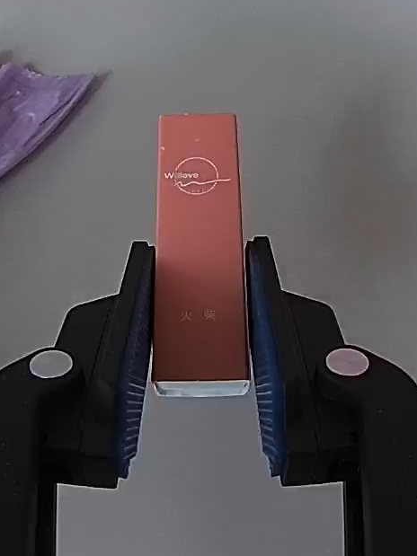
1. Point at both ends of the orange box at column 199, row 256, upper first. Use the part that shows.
column 203, row 114 and column 196, row 396
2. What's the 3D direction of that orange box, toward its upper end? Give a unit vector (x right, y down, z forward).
(0.01, -0.92, 0.39)
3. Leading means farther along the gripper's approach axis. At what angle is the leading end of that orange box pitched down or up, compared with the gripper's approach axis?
36 degrees up
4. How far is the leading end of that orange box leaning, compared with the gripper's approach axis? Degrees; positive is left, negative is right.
-1
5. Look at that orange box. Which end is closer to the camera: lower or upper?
lower
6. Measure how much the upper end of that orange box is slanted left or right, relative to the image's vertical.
1 degree right
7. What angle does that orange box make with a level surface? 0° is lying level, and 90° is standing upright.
3 degrees
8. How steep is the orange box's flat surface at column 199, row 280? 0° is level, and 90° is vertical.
11 degrees
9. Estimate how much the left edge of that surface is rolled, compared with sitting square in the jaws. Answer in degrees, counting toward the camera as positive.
-3
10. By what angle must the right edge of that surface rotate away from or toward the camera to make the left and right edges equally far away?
turn it 4 degrees away from the camera
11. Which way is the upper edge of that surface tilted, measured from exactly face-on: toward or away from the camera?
away
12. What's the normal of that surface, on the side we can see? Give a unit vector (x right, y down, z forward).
(-0.05, -0.39, -0.92)
